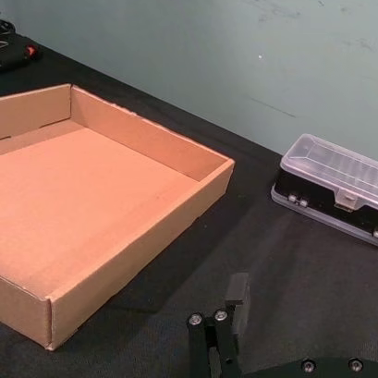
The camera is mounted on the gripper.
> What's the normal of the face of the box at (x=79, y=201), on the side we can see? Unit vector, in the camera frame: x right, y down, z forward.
x=0.16, y=-0.79, z=-0.59
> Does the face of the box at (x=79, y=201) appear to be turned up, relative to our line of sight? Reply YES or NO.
YES
